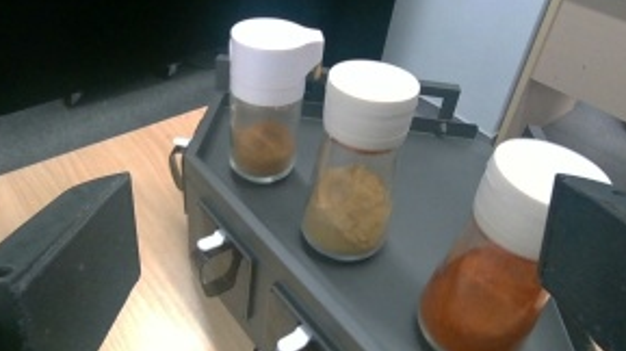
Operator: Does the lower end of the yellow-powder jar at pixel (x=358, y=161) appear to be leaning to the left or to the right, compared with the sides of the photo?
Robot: To the left
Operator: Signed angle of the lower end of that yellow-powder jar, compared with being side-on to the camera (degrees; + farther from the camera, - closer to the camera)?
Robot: 36
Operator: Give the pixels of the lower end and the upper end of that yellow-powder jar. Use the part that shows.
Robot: (x=340, y=261) and (x=377, y=61)
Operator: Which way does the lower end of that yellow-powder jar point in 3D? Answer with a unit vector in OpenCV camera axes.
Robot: x=-0.09, y=0.80, z=0.59
